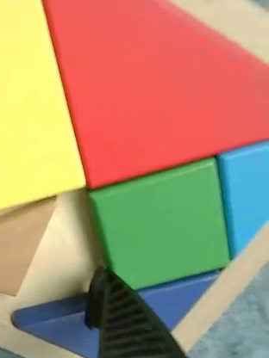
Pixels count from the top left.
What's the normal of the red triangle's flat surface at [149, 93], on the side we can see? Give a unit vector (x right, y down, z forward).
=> x=0.28, y=0.30, z=-0.91
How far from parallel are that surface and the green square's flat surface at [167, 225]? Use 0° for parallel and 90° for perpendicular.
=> 1°
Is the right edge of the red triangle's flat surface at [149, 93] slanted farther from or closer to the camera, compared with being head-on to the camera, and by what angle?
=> farther by 18°
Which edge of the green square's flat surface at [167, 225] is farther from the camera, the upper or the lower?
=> lower
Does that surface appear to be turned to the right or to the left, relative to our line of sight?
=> right
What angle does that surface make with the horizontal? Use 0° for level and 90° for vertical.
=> 1°
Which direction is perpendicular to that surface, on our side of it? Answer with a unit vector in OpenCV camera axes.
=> x=0.28, y=0.31, z=-0.91
